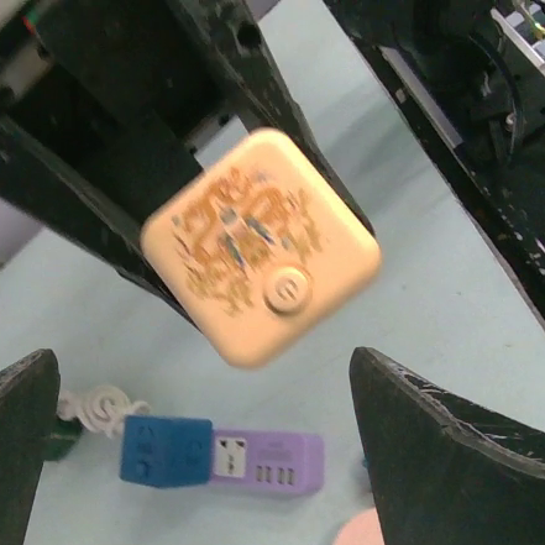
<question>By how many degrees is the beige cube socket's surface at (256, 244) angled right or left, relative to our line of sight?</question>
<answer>left by 8°</answer>
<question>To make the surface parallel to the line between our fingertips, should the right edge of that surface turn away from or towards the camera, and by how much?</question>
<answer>turn it away from the camera by 12°</answer>
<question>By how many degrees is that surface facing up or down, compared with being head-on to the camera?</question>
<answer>up by 7°</answer>
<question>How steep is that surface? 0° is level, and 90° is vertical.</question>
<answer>31°</answer>
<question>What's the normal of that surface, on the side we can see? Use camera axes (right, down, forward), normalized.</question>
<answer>[-0.10, -0.08, -0.99]</answer>
